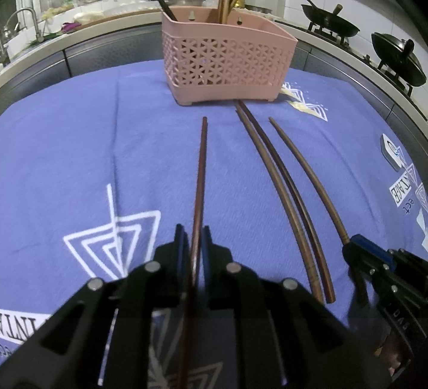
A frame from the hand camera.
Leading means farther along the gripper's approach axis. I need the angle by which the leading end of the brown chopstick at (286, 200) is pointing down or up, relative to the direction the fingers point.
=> 45° up
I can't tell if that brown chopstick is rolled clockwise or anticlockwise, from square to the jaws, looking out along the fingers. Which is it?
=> anticlockwise
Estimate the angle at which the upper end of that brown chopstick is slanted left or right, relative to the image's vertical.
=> 23° left
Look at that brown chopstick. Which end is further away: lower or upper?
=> the upper end
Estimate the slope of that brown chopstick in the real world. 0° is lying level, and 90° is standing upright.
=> 1°
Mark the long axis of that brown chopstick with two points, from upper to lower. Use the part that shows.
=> (233, 103) and (318, 305)
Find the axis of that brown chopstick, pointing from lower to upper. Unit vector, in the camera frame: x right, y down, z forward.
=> x=-0.25, y=-0.86, z=0.44
